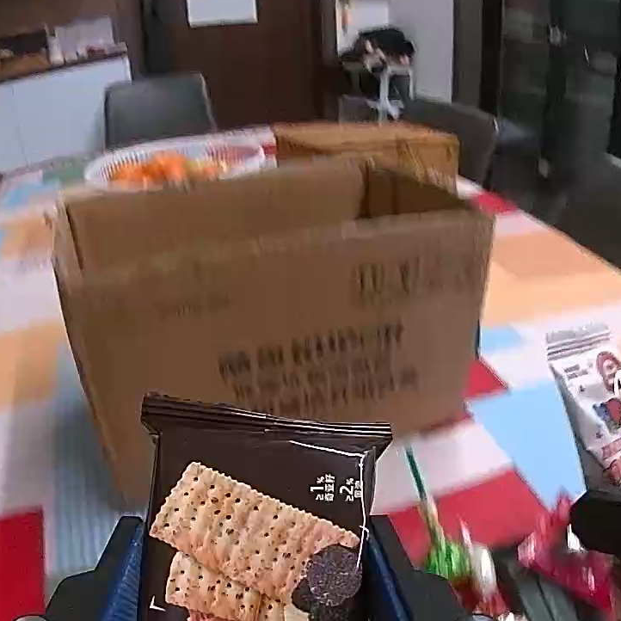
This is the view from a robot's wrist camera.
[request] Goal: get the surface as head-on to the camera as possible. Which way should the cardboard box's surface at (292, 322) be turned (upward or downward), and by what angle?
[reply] Turn it 30 deg up
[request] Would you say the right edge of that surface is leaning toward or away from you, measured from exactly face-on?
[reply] Away
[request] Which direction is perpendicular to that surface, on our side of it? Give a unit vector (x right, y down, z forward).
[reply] [0.37, 0.46, -0.81]
